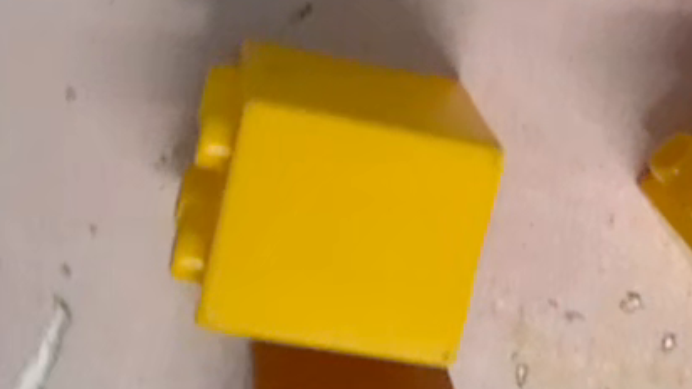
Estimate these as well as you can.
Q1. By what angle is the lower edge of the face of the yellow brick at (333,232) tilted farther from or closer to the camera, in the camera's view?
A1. 24 degrees farther

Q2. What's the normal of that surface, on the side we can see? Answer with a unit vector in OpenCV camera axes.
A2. (0.10, 0.38, -0.92)

